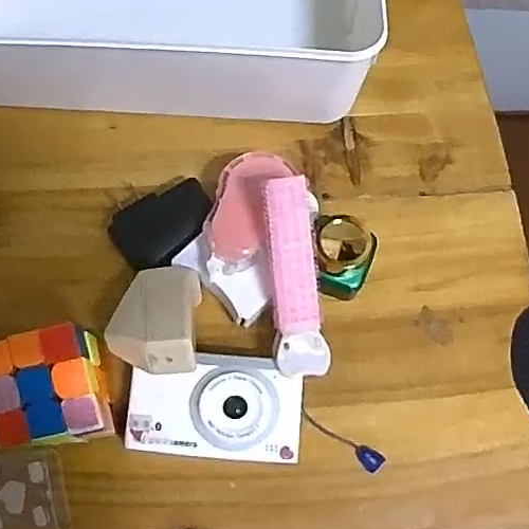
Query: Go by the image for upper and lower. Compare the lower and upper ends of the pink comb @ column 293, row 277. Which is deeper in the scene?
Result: lower
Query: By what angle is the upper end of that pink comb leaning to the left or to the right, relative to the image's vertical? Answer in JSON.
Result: {"direction": "left", "degrees": 6}
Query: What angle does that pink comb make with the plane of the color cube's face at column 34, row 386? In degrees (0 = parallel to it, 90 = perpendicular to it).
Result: 23 degrees
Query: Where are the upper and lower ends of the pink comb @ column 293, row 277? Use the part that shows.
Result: column 283, row 176 and column 303, row 377
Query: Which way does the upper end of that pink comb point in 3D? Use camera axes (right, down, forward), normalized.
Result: (-0.10, -0.99, -0.13)
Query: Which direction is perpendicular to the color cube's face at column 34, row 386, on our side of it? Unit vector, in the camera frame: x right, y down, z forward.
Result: (0.00, -0.27, -0.96)
